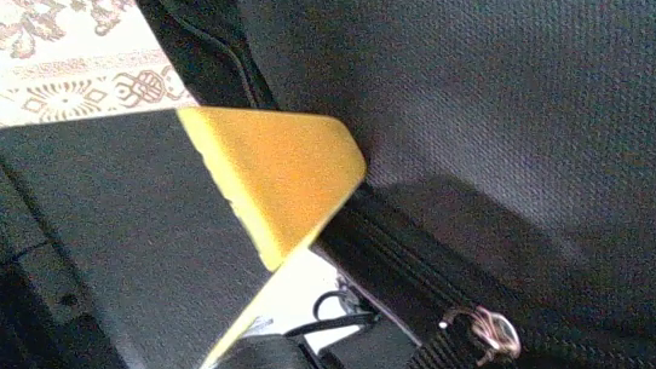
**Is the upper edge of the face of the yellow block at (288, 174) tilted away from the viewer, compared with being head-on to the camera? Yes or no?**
yes

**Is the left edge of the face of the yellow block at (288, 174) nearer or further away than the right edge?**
nearer

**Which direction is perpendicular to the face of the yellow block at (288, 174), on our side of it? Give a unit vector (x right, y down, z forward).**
x=0.56, y=-0.40, z=-0.72

